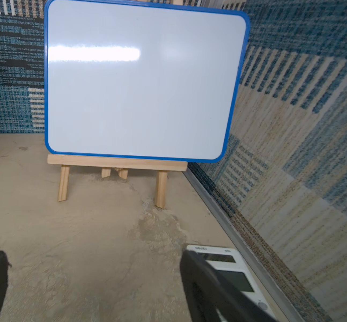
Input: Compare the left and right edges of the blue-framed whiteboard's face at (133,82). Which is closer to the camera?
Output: left
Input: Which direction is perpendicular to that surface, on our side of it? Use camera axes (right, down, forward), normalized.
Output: x=0.41, y=0.23, z=-0.88
